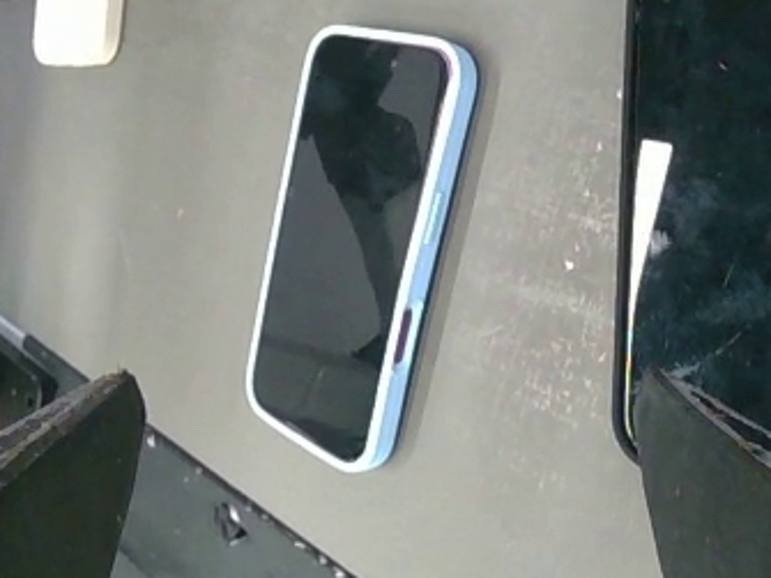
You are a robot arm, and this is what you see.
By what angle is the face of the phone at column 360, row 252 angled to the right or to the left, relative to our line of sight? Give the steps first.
Normal (right, down, forward): x=-0.71, y=0.00, z=-0.71
Result: 47° left
